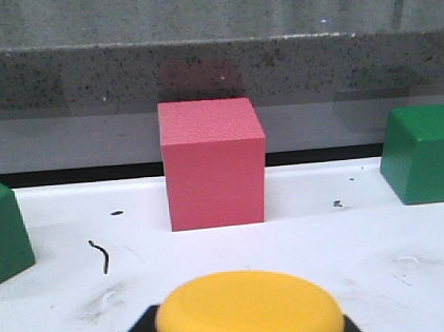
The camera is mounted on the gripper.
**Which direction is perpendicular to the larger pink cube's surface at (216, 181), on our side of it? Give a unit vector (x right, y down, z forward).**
[0.13, 0.49, -0.86]

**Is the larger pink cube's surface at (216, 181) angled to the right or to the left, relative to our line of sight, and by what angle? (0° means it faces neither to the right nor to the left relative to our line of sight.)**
Right by 8 deg.

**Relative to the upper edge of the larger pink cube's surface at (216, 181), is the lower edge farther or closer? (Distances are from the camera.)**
Farther.

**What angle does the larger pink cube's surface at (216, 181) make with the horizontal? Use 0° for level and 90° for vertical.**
89 deg.

